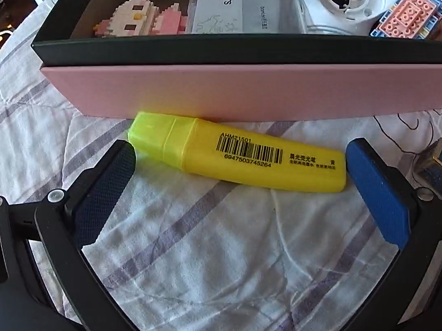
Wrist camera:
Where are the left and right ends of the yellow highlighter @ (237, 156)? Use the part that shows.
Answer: (130, 124) and (346, 177)
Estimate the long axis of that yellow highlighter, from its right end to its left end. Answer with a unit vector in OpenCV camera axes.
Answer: (-0.96, -0.25, 0.08)
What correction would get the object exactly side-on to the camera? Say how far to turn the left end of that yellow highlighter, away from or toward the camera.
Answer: Turn it toward the camera by 2°.
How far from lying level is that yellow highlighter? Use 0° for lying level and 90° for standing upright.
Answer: 2°.
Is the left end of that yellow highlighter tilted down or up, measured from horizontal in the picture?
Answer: Up.
